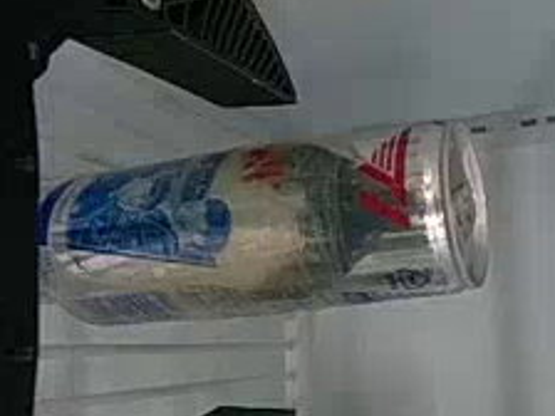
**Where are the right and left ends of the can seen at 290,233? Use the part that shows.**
486,206 and 38,268

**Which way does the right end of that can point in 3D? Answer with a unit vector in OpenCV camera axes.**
(0.87, -0.15, -0.48)

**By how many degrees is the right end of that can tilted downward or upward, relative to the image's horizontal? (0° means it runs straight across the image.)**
8° up

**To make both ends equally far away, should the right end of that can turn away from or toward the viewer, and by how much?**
turn it 32° away from the viewer

